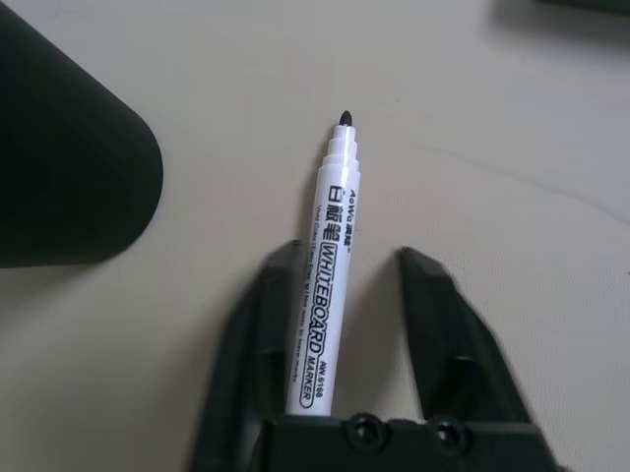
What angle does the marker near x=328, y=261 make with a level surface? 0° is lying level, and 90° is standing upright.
5°
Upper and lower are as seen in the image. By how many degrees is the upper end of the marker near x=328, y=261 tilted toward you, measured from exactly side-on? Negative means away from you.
-6
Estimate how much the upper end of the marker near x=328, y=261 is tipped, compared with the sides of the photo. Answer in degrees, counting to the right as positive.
8
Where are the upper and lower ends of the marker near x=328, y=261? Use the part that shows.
x=348, y=113 and x=307, y=416
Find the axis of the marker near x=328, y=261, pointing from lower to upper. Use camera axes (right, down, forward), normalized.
(0.14, -0.98, 0.16)
